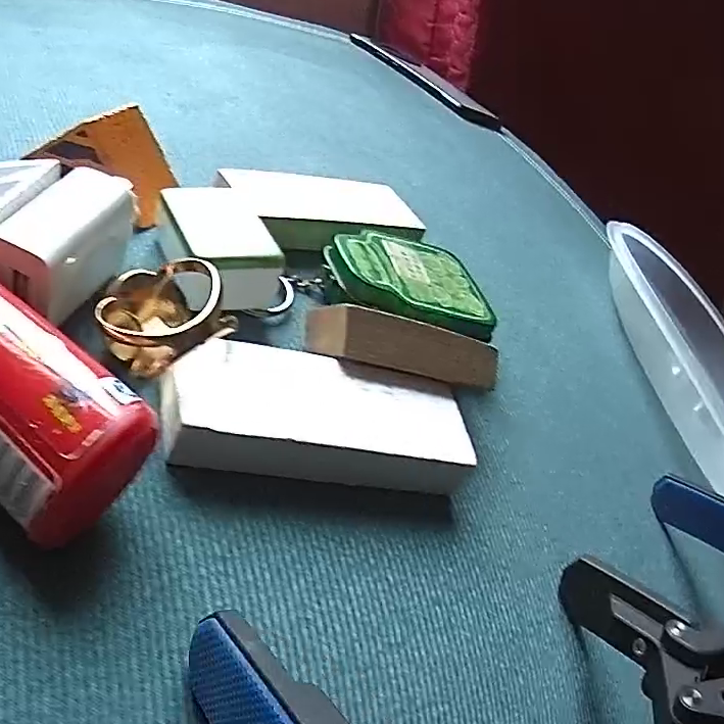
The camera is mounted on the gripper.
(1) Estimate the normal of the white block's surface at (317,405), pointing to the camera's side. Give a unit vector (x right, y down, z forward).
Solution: x=0.47, y=-0.66, z=-0.58
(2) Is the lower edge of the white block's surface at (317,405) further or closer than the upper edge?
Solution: closer
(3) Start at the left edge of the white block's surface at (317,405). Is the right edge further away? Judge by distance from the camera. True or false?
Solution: true
